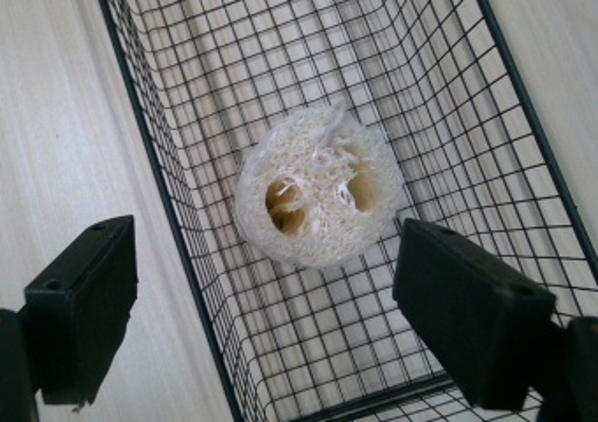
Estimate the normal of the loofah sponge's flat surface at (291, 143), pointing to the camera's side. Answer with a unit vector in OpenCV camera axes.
[0.19, 0.17, -0.97]

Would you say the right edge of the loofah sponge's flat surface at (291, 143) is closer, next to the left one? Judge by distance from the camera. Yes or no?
no

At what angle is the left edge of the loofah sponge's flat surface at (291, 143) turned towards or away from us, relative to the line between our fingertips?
0°

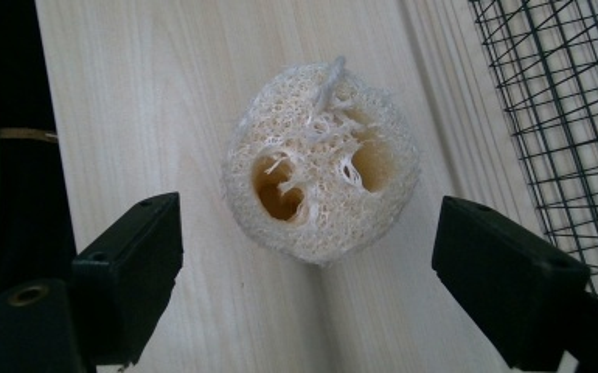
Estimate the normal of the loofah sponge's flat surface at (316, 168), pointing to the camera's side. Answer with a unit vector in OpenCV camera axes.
[0.05, -0.01, -1.00]

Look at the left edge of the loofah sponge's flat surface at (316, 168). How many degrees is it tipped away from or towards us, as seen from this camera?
6° towards

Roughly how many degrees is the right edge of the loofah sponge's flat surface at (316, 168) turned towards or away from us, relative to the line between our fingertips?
2° towards

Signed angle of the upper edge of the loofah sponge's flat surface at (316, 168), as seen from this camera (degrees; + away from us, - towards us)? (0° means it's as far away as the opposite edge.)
3

